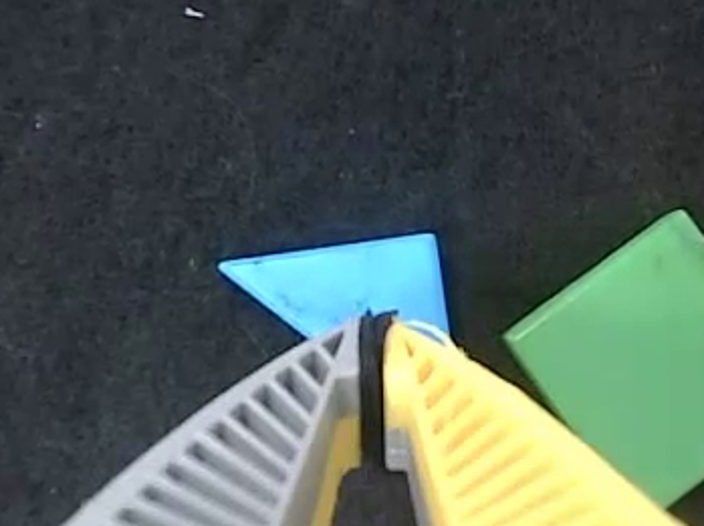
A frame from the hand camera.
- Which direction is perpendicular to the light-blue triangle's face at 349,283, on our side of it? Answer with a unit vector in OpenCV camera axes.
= [-0.18, -0.02, -0.98]
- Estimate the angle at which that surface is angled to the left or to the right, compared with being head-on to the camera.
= 11° left
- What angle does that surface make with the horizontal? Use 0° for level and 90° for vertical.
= 8°
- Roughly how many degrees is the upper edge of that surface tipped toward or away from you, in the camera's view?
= 0°
